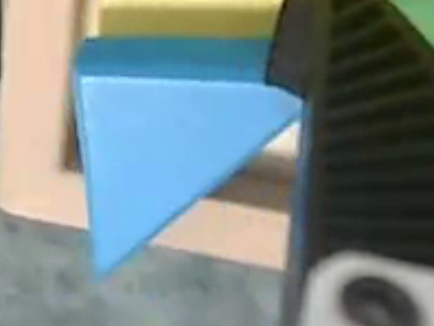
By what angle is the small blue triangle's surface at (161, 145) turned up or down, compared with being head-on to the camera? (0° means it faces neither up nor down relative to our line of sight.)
37 degrees down
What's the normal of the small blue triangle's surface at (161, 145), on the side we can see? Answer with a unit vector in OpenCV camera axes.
(-0.05, 0.61, -0.79)
